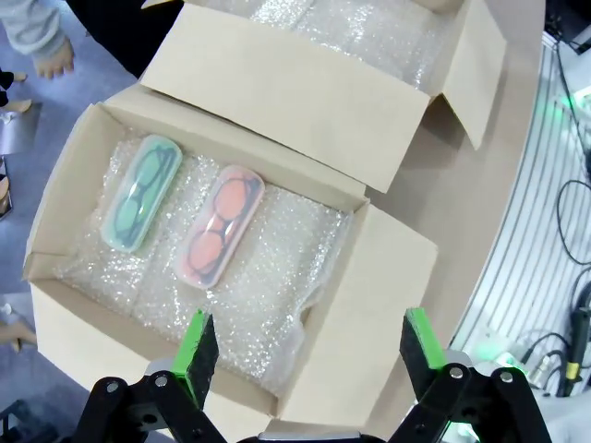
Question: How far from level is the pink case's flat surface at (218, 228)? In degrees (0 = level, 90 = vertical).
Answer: 1°.

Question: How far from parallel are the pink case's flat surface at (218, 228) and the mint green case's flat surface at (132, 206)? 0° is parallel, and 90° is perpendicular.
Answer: 2°.

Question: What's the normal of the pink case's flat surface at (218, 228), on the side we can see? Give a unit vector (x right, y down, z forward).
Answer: (0.01, -0.11, -0.99)

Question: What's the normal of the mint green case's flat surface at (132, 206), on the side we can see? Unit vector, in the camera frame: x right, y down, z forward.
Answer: (-0.02, -0.12, -0.99)

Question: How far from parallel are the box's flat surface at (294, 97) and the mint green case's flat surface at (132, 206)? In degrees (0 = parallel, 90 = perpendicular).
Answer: 22°.

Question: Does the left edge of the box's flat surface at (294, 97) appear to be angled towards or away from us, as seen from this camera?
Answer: Away.

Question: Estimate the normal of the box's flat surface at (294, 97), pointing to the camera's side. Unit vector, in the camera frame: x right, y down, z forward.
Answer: (-0.18, 0.23, -0.96)

